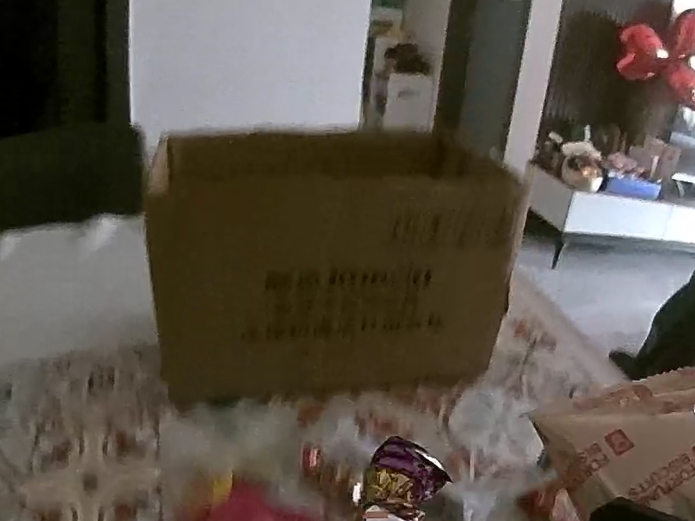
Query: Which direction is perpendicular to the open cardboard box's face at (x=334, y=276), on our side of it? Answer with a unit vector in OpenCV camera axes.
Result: (0.20, 0.45, -0.87)
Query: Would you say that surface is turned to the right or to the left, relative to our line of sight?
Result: To the right
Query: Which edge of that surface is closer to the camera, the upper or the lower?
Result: The upper edge
